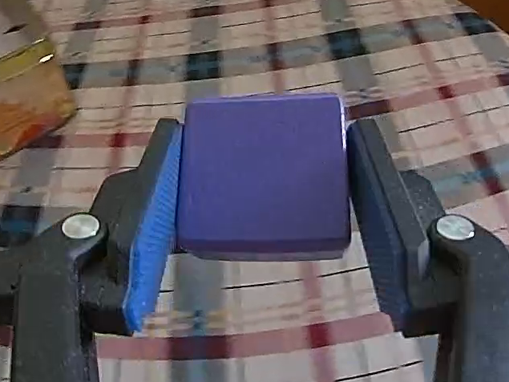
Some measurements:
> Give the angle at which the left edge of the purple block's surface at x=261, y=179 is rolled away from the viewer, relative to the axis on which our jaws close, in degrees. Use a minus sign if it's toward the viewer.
5
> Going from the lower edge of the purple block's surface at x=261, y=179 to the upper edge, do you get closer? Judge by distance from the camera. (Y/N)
N
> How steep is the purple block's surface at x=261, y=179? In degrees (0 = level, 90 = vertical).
19°.
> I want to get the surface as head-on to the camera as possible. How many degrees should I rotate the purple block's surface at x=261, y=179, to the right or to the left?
Turn it 5° to the right.
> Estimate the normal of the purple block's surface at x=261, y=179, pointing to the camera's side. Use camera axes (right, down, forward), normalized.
x=-0.10, y=-0.30, z=-0.95
